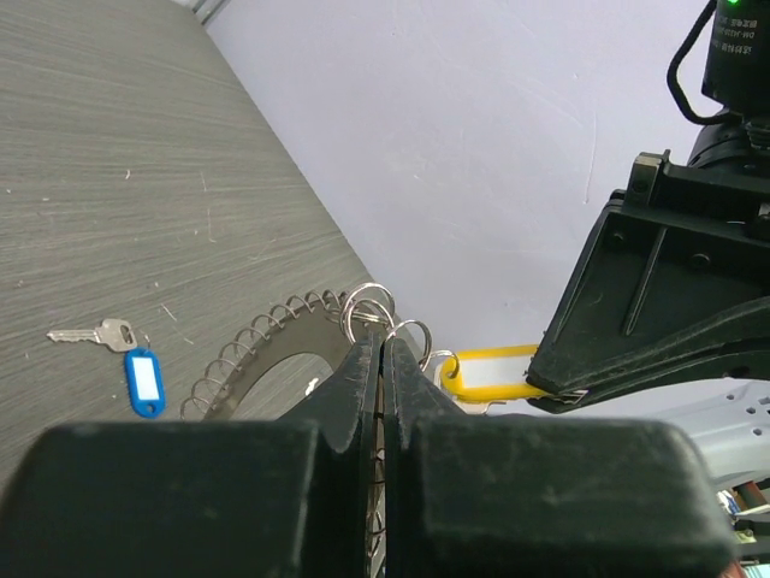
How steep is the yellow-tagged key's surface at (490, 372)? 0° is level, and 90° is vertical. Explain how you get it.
Normal (right, down, forward): [-0.22, -0.71, -0.67]
Up: [0.77, -0.52, -0.37]
Result: 63°
